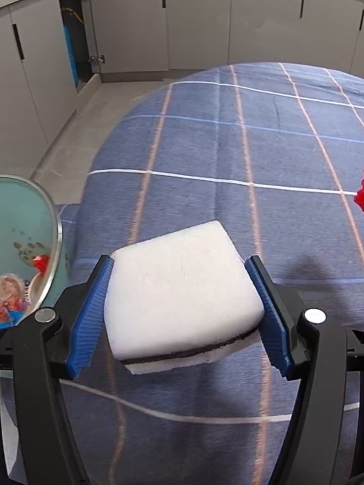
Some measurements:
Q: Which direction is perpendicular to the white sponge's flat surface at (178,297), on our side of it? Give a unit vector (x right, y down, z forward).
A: (-0.11, -0.69, -0.72)
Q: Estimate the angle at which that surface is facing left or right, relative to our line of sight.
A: 8° left
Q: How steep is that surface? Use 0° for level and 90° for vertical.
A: 14°
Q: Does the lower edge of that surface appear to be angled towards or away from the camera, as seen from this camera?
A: towards
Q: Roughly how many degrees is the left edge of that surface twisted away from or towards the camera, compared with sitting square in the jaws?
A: 7° away
